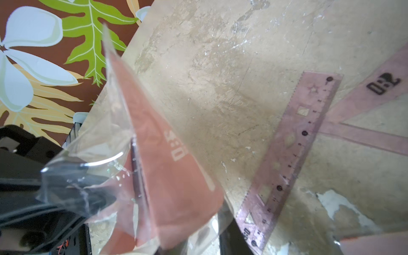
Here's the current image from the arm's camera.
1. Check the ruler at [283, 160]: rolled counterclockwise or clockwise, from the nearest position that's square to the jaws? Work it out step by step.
Ends: upper [324, 71]; lower [245, 244]
Axis, lower to upper (right, down, forward): [0.45, -0.89, 0.02]
Fingers: [0.00, -0.45, 0.89]
Result: clockwise
